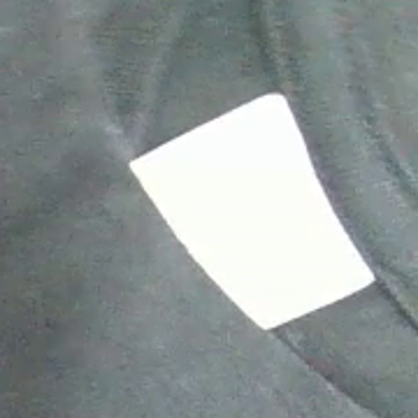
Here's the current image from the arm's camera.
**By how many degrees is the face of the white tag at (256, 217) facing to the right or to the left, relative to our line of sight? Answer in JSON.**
{"direction": "right", "degrees": 21}

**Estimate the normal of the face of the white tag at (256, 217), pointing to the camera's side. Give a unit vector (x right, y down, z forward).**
[0.31, -0.21, -0.93]

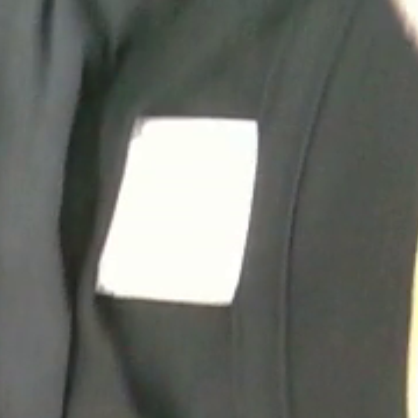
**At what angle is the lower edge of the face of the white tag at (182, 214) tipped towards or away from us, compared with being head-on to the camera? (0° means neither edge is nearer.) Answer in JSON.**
{"direction": "towards", "degrees": 2}

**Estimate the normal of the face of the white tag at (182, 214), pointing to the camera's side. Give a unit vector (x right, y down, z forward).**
[-0.22, -0.03, -0.98]

